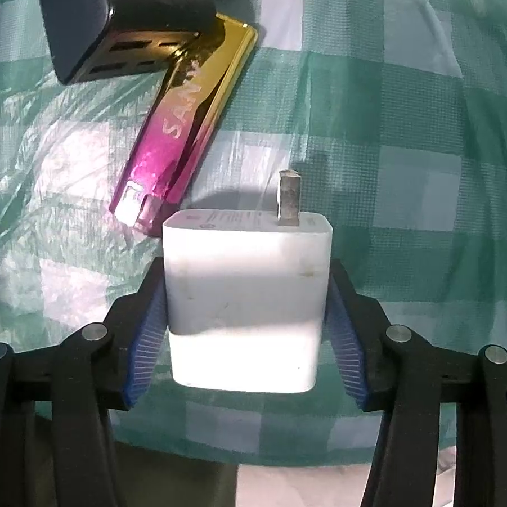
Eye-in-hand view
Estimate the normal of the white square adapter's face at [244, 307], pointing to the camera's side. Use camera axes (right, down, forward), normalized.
(-0.06, 0.29, -0.95)
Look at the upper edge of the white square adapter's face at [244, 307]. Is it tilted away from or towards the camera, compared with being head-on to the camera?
towards
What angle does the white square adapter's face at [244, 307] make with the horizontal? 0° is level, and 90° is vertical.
2°
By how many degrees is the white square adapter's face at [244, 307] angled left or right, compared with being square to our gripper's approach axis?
left by 5°
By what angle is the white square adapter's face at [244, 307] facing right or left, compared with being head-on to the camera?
left by 6°
